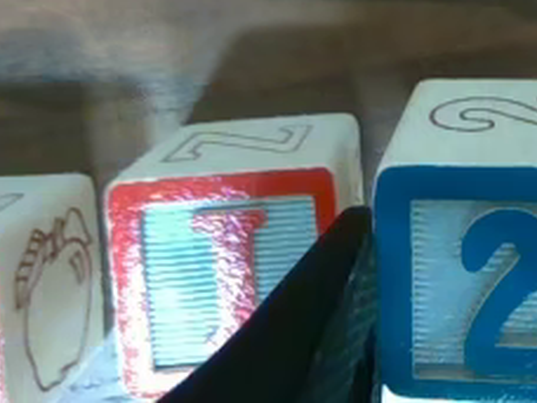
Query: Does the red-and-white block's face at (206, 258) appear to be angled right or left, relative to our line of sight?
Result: Left.
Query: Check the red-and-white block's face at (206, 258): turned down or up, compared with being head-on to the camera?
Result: Down.
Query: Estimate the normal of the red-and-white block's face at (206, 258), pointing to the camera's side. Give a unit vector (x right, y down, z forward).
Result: [-0.20, 0.33, -0.92]
